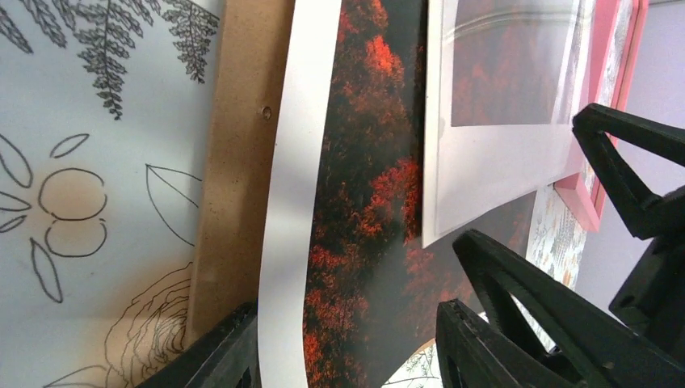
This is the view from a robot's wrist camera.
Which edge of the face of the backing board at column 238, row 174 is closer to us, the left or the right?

the left edge

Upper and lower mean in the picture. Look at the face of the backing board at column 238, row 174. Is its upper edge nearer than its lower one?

yes

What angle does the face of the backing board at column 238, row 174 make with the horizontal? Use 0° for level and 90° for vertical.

4 degrees

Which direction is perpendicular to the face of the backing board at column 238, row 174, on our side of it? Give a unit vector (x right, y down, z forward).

[0.66, 0.18, -0.73]

